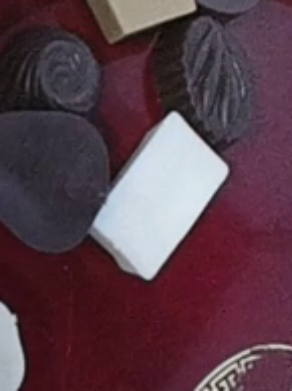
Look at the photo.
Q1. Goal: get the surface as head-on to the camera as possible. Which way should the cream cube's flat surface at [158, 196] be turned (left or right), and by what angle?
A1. turn it left by 26 degrees

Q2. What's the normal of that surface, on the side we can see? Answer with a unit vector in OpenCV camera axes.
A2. x=0.42, y=-0.09, z=-0.90

